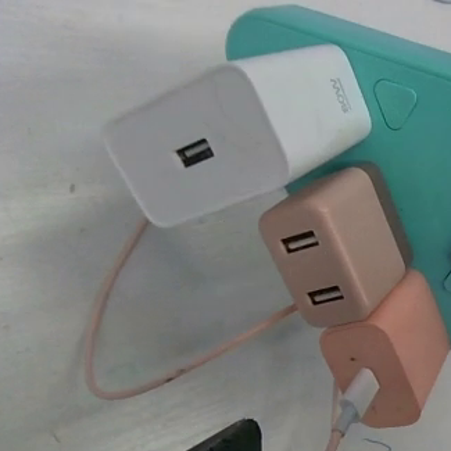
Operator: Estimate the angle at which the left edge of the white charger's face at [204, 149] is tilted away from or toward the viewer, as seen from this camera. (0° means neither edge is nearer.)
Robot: Away by 28 degrees
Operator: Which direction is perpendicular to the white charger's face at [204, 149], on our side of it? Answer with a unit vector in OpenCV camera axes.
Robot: [-0.43, 0.37, -0.83]
